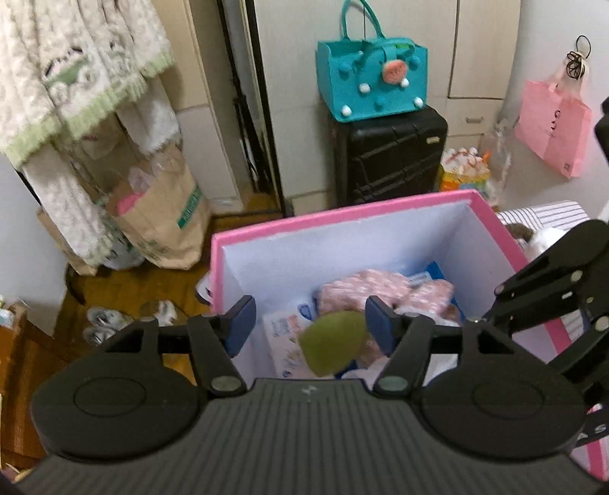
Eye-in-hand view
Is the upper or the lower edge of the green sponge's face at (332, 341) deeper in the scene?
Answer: upper
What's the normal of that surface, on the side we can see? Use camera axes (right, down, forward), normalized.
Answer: x=-0.09, y=-0.50, z=-0.86
